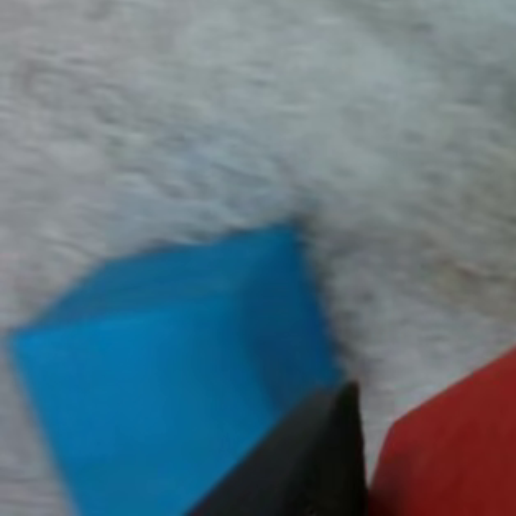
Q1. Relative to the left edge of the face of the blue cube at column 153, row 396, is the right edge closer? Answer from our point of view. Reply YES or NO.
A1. YES

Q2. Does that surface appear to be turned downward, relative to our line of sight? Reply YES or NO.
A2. YES

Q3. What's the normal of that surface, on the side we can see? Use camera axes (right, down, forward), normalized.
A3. [-0.17, 0.30, -0.94]

